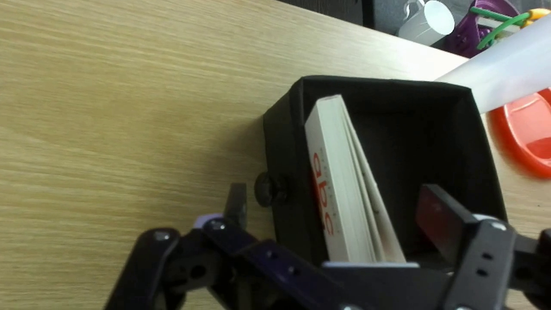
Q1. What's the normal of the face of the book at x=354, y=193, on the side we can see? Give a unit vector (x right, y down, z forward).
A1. [0.00, -0.15, -0.99]

